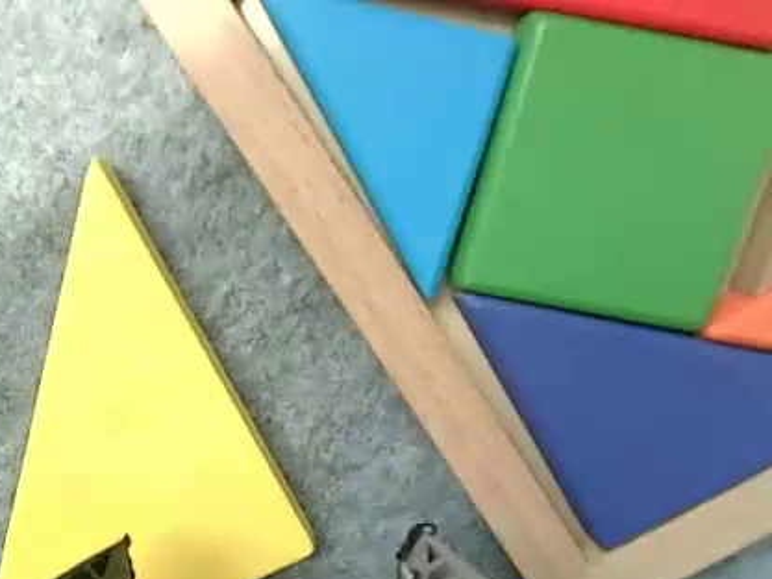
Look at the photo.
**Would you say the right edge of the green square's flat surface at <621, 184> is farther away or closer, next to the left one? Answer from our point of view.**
farther away

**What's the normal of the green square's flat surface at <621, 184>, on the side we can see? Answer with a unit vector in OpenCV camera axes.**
(0.14, 0.17, -0.97)

